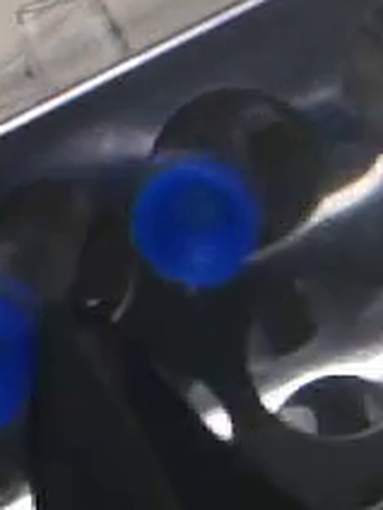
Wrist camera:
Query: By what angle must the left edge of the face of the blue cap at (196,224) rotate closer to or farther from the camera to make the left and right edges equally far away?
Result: Turn it farther from the camera by 14 deg.
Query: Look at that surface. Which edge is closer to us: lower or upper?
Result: Upper.
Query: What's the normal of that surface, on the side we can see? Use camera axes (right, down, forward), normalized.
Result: (0.23, 0.17, -0.96)
